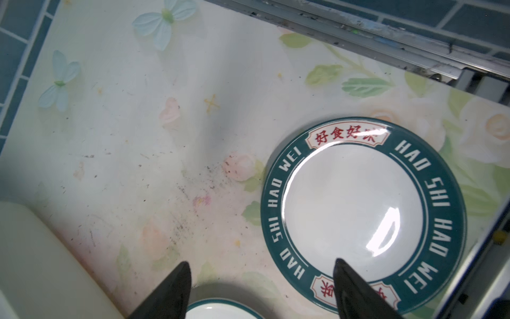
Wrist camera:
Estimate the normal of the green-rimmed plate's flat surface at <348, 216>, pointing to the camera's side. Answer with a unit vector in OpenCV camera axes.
x=-0.27, y=-0.10, z=-0.96
